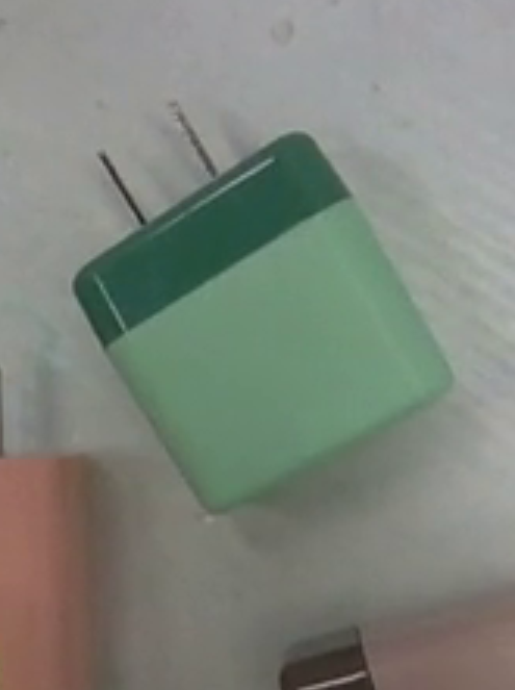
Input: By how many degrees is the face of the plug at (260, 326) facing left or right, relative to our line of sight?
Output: 5 degrees left
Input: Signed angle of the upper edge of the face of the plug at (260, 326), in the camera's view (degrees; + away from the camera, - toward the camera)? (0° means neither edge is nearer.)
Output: 2
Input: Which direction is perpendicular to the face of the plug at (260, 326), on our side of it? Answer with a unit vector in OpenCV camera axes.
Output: (-0.09, -0.03, -1.00)
